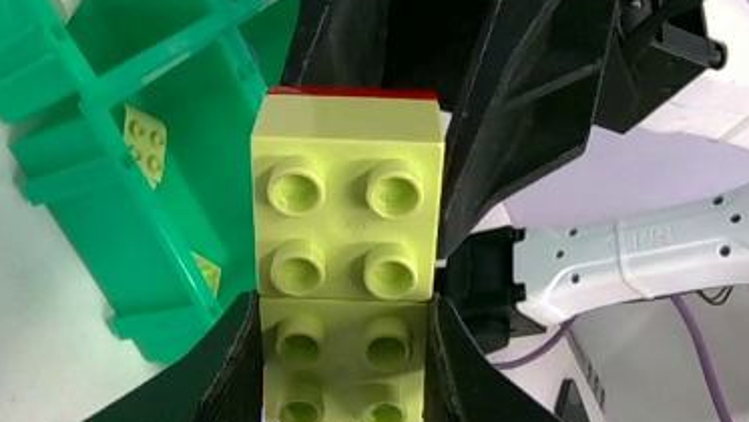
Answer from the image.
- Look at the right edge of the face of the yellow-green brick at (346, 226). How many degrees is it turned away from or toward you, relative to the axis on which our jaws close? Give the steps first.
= Normal (right, down, forward): x=0.01, y=0.49, z=-0.87
Line between the fingertips: x=1.00, y=0.01, z=-0.01
Result: away by 2°
